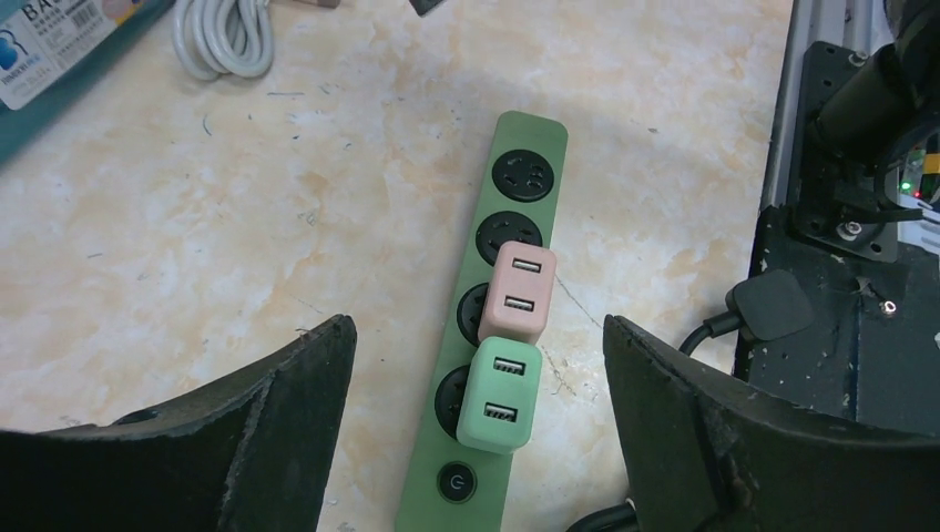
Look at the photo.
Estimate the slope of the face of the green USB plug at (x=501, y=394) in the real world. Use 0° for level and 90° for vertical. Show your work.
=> Normal (right, down, forward): x=0.08, y=-0.40, z=-0.91
Up: x=0.09, y=-0.41, z=-0.91
Result: 1°.
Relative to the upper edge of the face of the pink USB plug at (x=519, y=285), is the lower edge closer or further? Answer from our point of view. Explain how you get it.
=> Normal (right, down, forward): x=0.07, y=-0.42, z=-0.90
Result: Closer.
